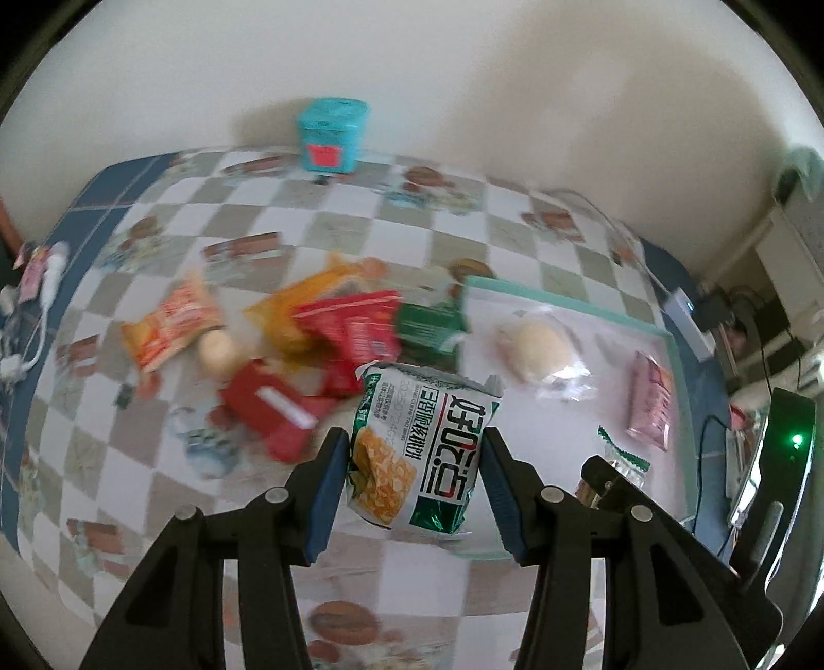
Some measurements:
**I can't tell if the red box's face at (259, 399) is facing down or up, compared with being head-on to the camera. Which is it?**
up

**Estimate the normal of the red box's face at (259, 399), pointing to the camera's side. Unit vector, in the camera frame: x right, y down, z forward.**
x=-0.07, y=-0.62, z=-0.79

